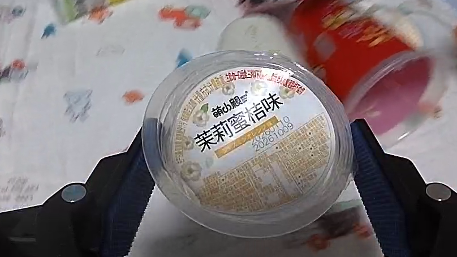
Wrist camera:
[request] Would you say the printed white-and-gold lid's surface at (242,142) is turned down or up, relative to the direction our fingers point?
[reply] up
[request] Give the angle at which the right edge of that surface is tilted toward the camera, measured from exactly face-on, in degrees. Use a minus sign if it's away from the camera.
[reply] 1
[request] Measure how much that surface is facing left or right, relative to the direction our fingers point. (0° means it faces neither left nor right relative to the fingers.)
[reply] 0°
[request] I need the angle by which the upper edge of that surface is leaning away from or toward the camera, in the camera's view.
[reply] 12° away from the camera
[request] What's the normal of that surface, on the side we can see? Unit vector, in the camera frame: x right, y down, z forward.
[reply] [-0.05, -0.25, -0.97]
